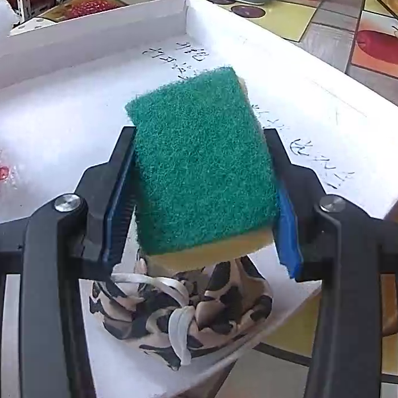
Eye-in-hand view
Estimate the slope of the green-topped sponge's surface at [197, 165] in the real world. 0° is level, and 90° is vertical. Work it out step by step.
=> Normal (right, down, forward): [-0.20, -0.25, -0.95]
Up: [0.04, -0.57, -0.82]
Result: 24°
